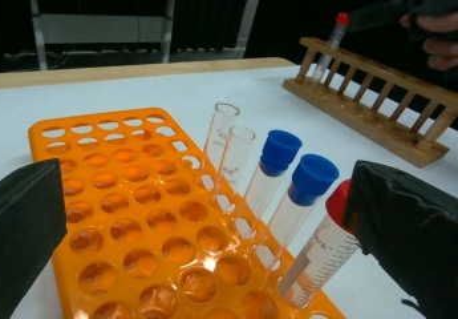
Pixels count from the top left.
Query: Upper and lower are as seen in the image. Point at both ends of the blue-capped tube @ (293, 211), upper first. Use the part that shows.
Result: (325, 158) and (261, 263)
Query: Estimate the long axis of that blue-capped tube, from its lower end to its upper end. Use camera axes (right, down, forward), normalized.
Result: [0.23, -0.74, -0.63]
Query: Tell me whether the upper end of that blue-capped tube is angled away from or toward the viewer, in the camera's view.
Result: toward
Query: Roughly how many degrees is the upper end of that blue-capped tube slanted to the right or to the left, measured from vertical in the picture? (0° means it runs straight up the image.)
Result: right by 32 deg
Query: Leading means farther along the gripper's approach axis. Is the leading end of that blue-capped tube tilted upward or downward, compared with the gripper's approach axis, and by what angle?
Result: down by 65 deg
